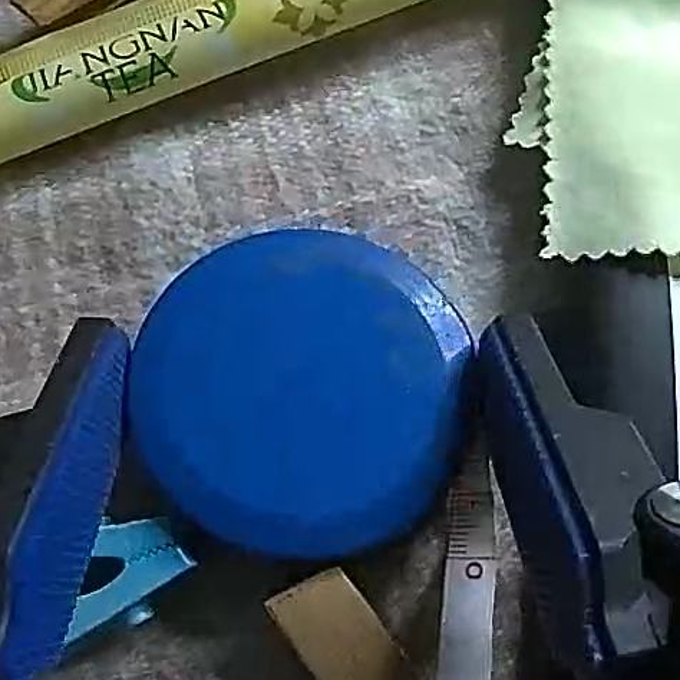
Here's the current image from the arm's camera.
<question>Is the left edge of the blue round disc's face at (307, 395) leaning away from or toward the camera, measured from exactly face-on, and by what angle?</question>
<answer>Toward by 5°.</answer>
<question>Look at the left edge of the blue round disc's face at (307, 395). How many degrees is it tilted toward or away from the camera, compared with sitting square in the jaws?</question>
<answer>Toward by 4°.</answer>
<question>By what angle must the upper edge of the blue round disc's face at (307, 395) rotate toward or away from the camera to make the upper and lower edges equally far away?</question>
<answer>Turn it toward the camera by 17°.</answer>
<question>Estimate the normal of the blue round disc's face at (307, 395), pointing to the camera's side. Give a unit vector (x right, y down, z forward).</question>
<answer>x=0.12, y=-0.35, z=-0.93</answer>
